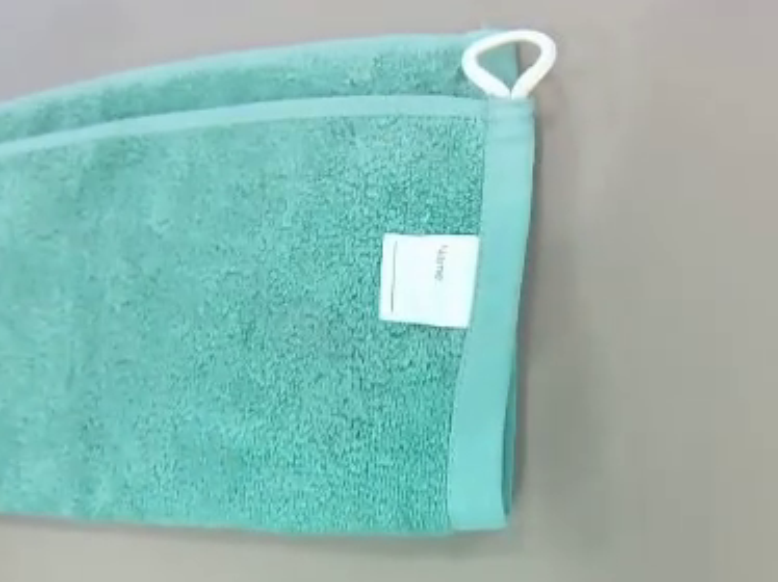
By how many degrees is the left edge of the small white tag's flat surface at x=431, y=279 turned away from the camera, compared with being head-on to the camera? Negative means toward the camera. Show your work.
Normal (right, down, forward): (-0.18, -0.11, -0.98)
Result: 7
